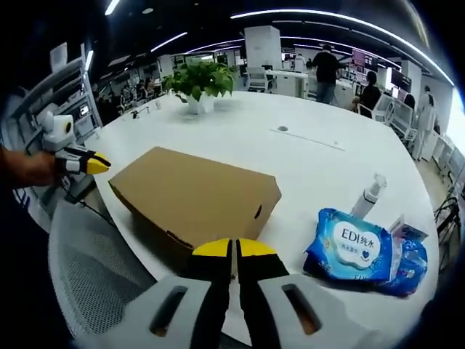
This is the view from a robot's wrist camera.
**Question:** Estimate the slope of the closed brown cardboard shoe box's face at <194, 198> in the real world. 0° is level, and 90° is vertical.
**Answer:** 2 degrees.

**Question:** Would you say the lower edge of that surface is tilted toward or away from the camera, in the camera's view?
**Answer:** Toward.

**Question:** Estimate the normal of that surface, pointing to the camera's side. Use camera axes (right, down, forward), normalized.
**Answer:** [-0.07, -0.76, -0.65]

